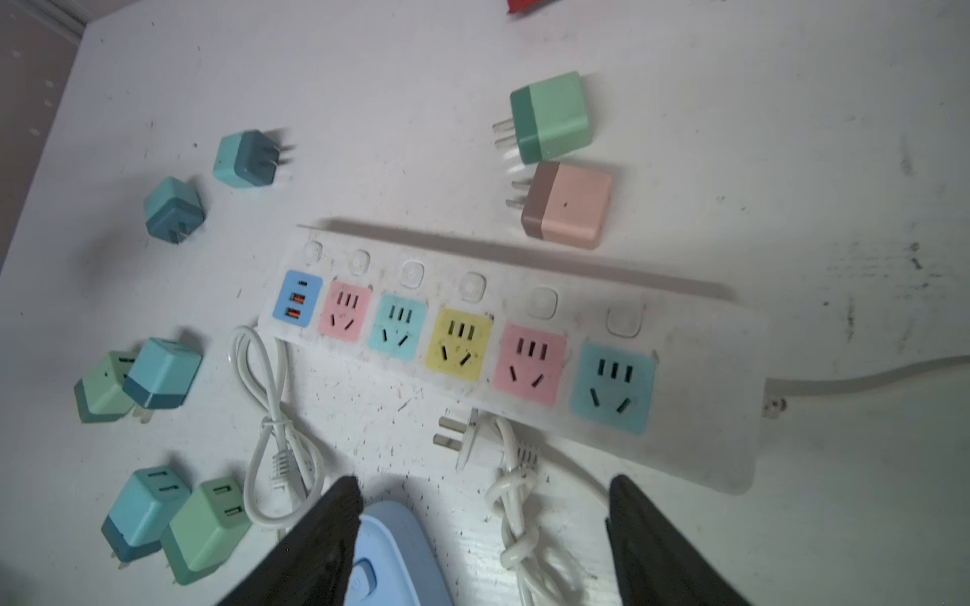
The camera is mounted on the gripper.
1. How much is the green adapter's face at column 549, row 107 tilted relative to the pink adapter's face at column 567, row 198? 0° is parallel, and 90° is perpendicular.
4°
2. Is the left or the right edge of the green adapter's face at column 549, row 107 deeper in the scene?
the left edge
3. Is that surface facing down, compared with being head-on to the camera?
no
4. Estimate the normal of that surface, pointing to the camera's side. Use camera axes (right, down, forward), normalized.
x=-0.29, y=-0.21, z=-0.93
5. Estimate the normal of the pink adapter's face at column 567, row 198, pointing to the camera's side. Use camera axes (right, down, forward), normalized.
x=-0.27, y=-0.15, z=-0.95
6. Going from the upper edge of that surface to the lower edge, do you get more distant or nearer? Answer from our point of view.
nearer
